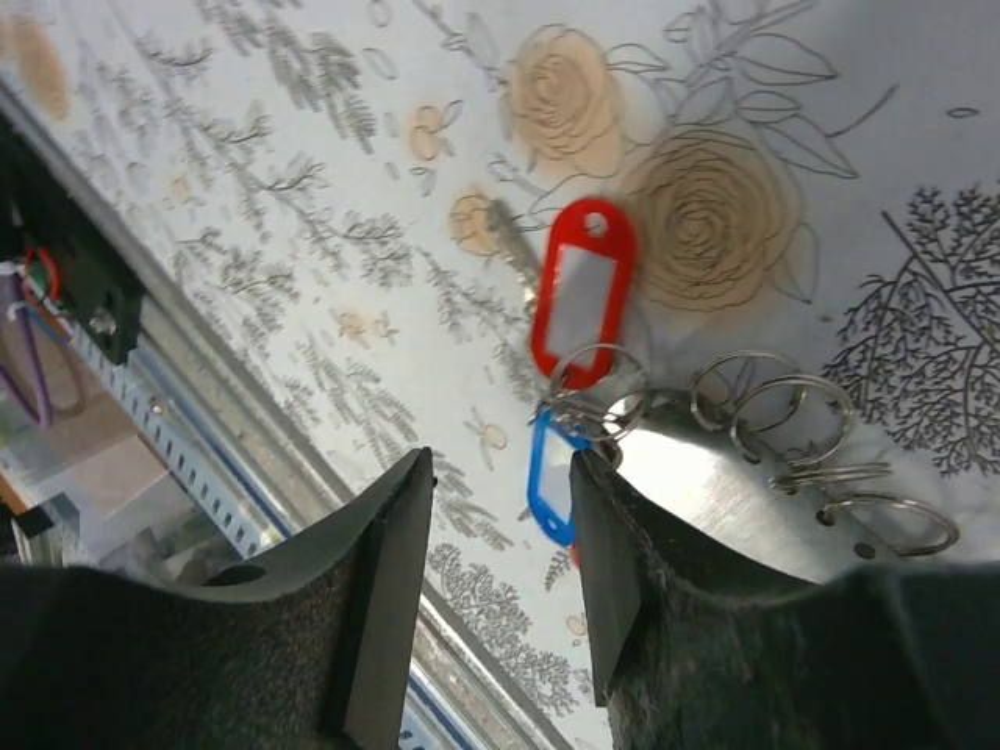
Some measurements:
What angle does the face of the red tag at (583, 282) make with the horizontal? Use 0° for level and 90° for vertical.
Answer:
3°
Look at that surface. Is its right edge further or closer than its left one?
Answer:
closer
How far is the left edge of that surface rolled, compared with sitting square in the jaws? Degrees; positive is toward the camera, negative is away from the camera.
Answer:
-32
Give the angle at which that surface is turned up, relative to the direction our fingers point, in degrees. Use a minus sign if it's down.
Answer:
22
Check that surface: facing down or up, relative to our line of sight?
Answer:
down
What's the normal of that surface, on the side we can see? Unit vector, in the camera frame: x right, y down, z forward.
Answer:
[-0.55, 0.38, -0.74]
